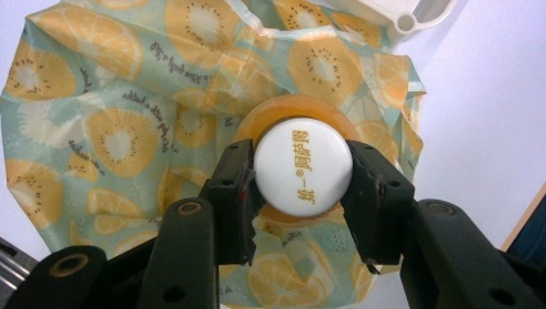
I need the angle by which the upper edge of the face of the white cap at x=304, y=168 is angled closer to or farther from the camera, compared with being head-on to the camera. 7° closer.
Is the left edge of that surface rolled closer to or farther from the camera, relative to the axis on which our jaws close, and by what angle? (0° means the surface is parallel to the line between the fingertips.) 3° farther.
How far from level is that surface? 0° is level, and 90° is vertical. 4°.
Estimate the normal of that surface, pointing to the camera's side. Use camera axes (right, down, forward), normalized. [-0.06, 0.08, -0.99]
